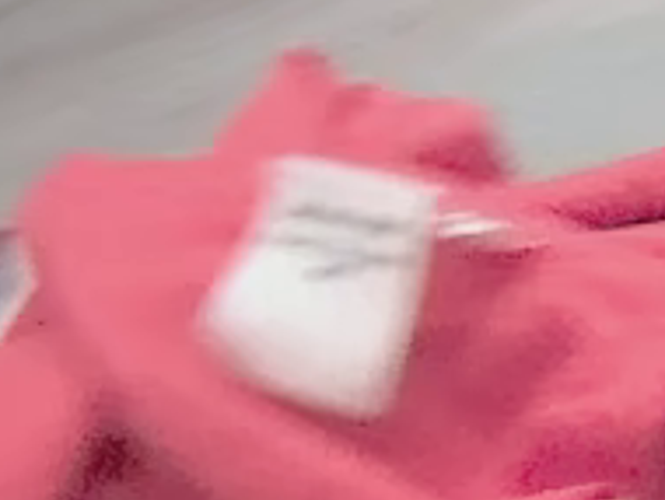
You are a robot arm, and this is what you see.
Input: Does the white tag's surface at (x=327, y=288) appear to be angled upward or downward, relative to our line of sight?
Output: Up.
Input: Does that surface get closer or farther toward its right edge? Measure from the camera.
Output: Closer.
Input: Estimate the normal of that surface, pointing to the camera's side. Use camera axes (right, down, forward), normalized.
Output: (-0.20, -0.53, -0.83)
